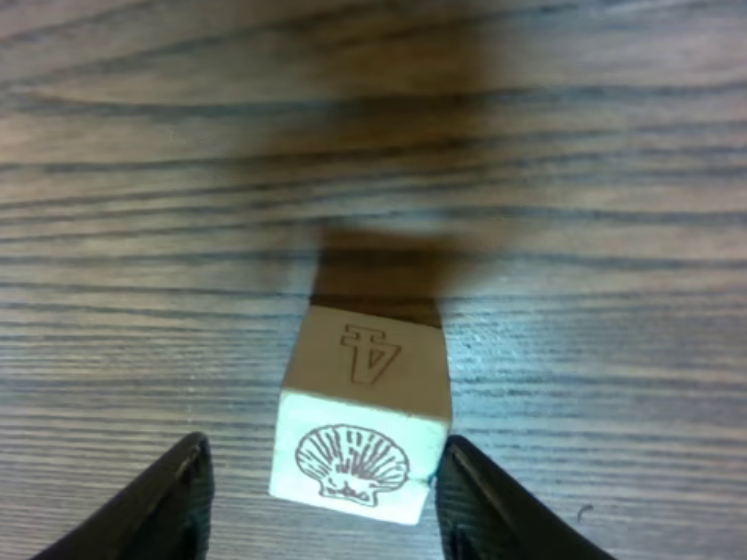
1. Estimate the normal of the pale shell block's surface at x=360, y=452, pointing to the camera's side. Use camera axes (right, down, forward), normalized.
x=-0.09, y=0.37, z=-0.92
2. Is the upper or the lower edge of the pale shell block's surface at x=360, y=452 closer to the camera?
The upper edge.
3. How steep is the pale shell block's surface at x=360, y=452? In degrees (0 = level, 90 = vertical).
6 degrees.
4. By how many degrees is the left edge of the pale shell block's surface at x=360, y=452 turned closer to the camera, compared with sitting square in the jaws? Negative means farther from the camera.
-10
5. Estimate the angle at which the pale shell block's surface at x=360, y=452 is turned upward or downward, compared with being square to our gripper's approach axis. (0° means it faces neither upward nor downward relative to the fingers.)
Upward by 3 degrees.
